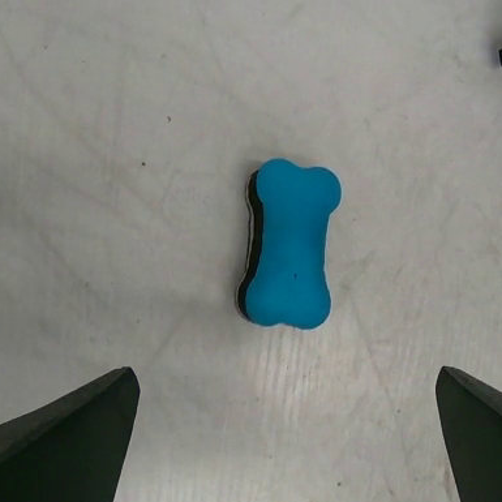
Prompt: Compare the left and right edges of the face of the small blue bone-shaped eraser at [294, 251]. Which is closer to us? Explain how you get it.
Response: Normal (right, down, forward): [0.23, -0.09, -0.97]
Result: the left edge

